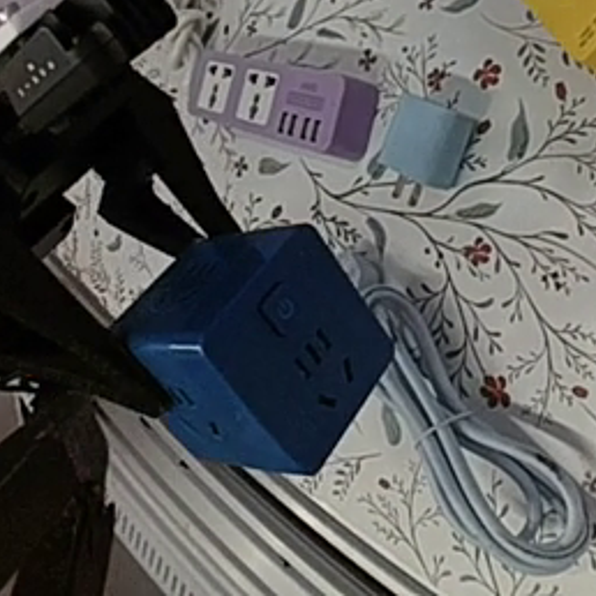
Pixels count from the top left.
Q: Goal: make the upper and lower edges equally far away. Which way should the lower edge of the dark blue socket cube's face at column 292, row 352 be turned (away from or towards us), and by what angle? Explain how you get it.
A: Normal (right, down, forward): [0.61, -0.08, -0.79]
Result: Turn it 2 degrees away from us.
